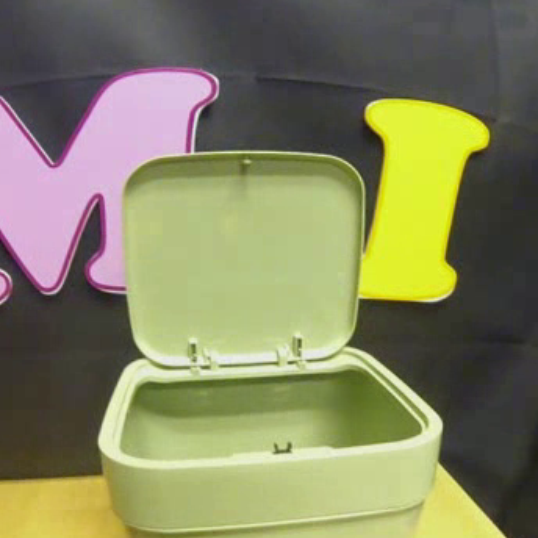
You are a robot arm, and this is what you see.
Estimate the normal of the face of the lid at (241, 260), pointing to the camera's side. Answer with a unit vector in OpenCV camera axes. x=0.17, y=0.13, z=-0.98
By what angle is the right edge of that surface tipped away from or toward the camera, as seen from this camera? Away from the camera by 7°
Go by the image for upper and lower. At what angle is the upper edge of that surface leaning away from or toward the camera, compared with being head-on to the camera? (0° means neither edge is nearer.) Toward the camera by 6°
